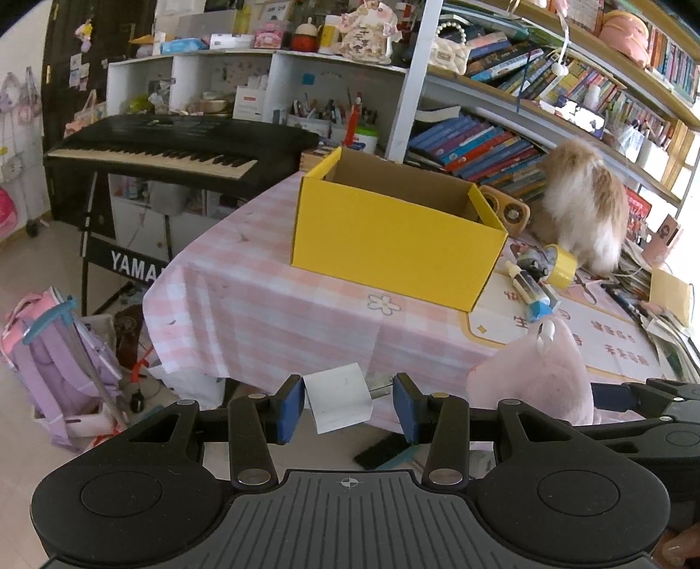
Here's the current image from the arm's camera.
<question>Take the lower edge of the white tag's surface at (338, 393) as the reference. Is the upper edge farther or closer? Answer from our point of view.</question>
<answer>farther</answer>
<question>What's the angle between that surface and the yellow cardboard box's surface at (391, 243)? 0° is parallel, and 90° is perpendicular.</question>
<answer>78°</answer>
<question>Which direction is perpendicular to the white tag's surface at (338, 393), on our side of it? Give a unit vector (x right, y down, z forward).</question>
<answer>(0.01, -0.69, -0.73)</answer>
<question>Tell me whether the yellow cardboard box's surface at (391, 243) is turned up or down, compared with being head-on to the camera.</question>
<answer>down</answer>
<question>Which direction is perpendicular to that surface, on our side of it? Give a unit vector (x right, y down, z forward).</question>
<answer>(-0.16, 0.55, -0.82)</answer>
